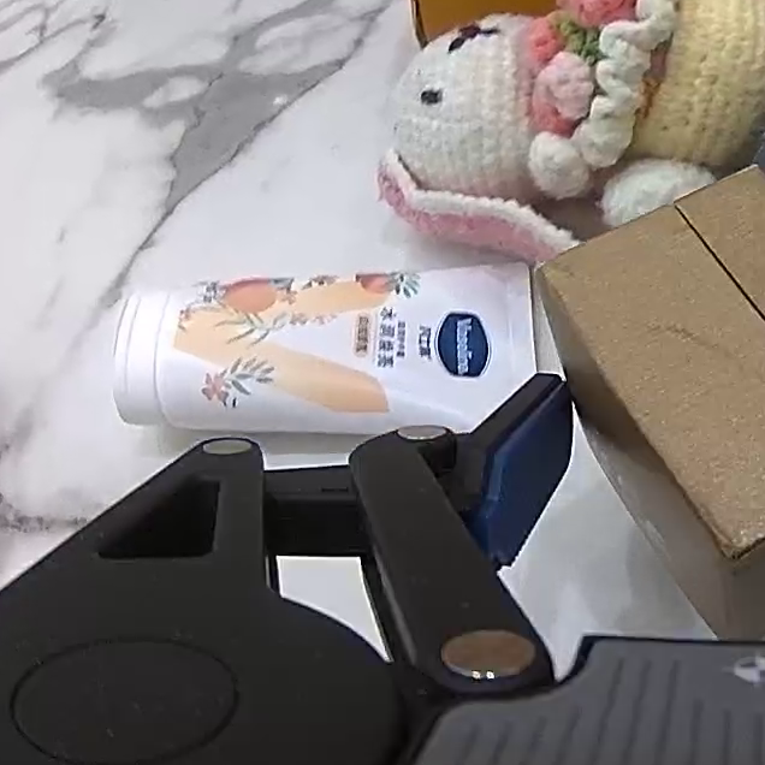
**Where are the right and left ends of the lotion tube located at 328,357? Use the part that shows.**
550,339 and 108,367

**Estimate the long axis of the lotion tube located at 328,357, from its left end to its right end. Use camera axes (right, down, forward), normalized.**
[1.00, -0.09, 0.00]

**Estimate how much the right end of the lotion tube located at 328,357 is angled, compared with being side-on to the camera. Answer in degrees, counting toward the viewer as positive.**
3

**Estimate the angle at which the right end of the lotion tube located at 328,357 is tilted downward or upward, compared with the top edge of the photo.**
4 degrees up

